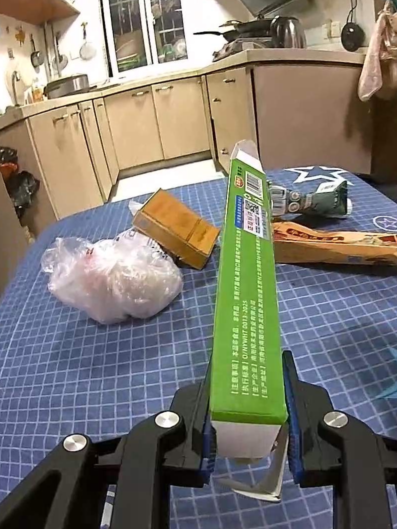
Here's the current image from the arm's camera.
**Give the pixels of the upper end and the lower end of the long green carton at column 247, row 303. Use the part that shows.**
column 249, row 145 and column 246, row 461

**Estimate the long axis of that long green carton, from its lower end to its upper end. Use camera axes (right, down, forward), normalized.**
(0.12, -0.72, 0.68)

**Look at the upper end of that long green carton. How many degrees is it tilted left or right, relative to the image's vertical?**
Right by 1°

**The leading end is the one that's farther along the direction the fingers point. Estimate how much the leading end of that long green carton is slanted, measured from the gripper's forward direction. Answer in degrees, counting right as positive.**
1

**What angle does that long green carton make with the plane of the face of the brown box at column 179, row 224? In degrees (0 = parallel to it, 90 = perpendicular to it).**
1°

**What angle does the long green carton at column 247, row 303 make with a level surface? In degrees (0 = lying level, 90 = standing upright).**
10°

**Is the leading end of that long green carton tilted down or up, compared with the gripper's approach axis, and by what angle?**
Up by 33°

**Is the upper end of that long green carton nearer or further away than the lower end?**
Further away

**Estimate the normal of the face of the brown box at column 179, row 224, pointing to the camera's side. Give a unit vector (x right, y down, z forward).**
(0.49, -0.54, -0.68)

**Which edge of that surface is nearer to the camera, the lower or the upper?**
Lower

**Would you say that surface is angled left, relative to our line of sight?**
No

